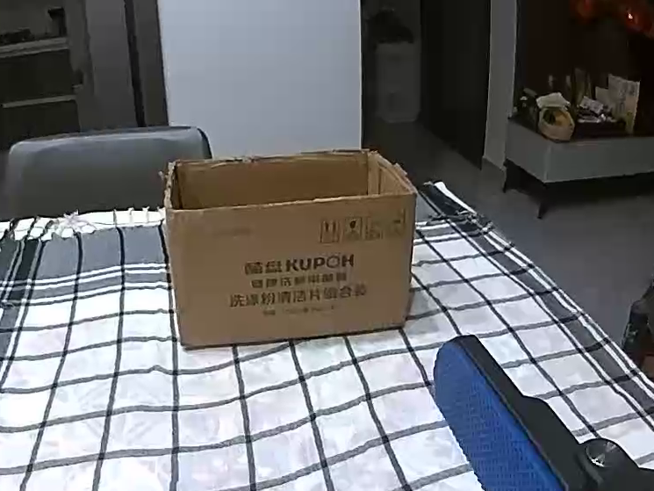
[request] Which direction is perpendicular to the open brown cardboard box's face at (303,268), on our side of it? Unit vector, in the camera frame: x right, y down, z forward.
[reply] [0.21, 0.46, -0.86]
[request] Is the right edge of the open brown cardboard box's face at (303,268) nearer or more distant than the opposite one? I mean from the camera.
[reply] more distant
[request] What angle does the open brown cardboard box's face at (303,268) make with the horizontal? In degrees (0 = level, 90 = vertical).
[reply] 89°
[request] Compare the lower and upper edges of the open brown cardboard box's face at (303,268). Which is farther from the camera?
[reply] the lower edge
